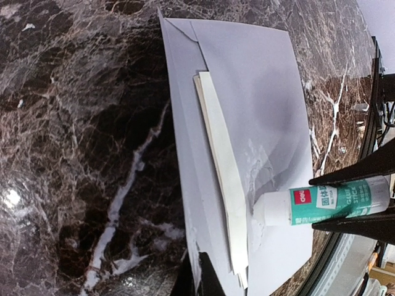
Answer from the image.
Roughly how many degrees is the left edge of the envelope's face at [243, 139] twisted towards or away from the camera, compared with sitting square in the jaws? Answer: 30 degrees towards
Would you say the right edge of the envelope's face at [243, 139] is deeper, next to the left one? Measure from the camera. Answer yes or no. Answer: yes
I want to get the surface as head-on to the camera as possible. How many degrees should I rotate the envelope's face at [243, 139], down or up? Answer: 0 degrees
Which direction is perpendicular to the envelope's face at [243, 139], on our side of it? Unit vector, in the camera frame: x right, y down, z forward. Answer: x=0.51, y=0.03, z=-0.86
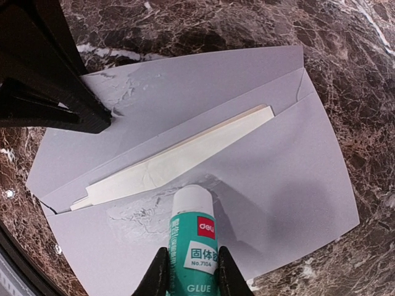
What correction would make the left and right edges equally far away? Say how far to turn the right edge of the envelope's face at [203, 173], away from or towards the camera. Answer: turn it 5 degrees away from the camera
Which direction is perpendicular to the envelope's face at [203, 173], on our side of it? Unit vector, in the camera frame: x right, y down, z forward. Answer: x=-0.12, y=0.07, z=-0.99
